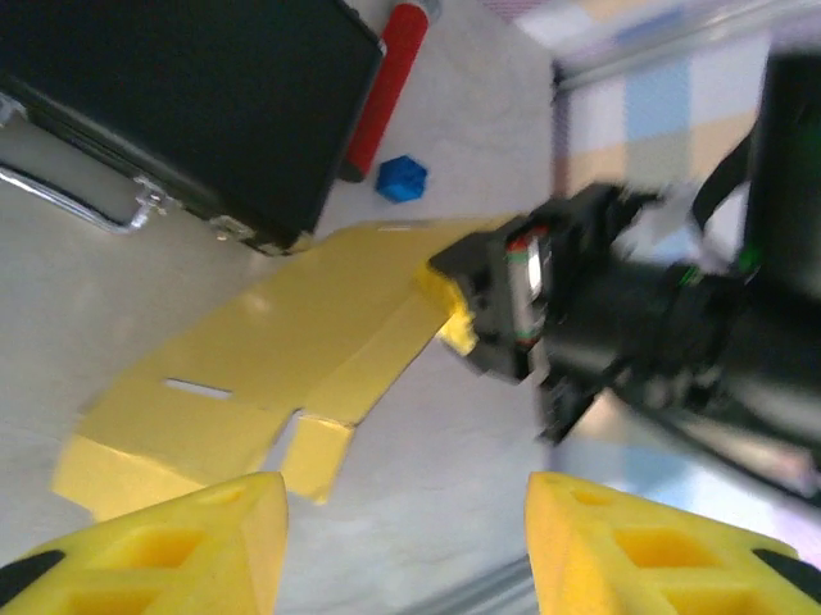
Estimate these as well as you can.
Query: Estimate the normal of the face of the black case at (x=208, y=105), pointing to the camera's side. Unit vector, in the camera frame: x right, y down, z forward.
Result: x=0.69, y=-0.01, z=-0.72
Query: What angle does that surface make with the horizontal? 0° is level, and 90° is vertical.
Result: 0°
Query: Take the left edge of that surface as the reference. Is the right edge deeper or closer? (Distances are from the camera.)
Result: Deeper
